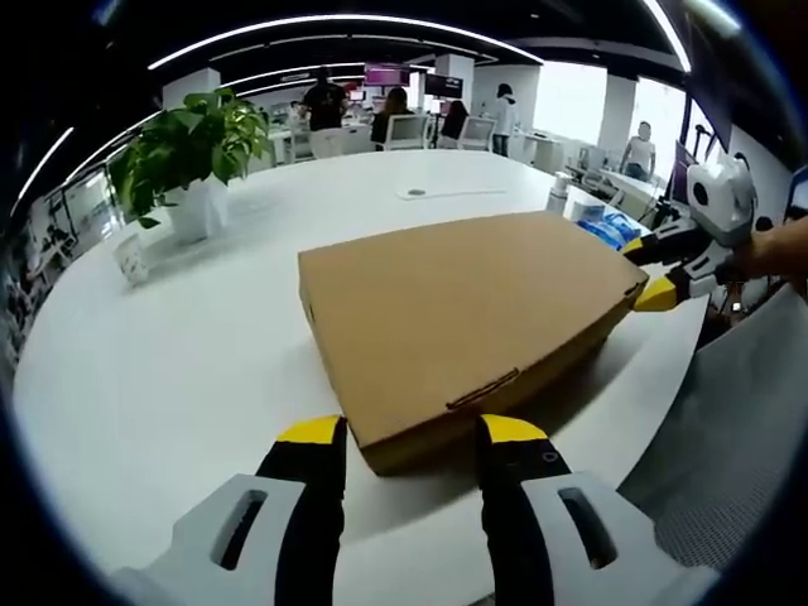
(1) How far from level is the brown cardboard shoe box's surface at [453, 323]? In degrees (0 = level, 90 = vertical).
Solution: 0 degrees.
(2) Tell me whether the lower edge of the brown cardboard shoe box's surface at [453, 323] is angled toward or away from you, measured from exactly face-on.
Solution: Toward.
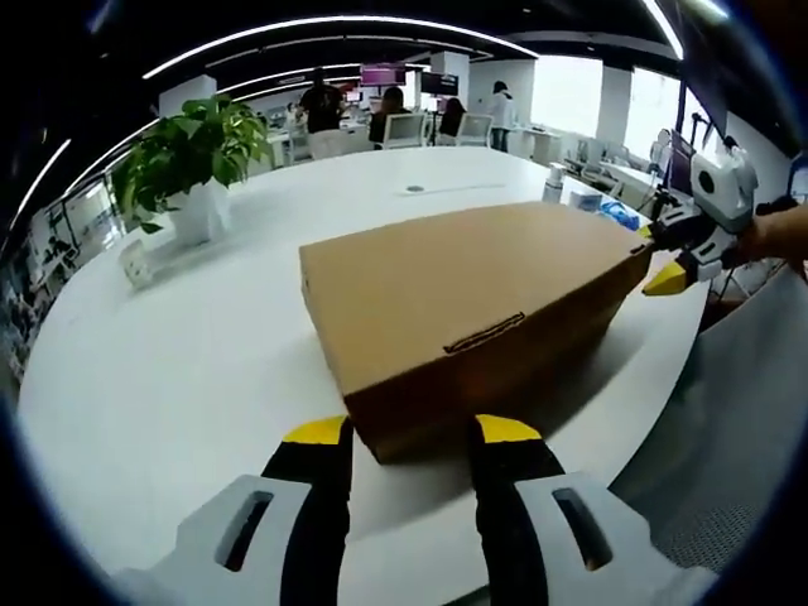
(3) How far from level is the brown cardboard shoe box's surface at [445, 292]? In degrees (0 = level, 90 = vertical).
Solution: 6 degrees.
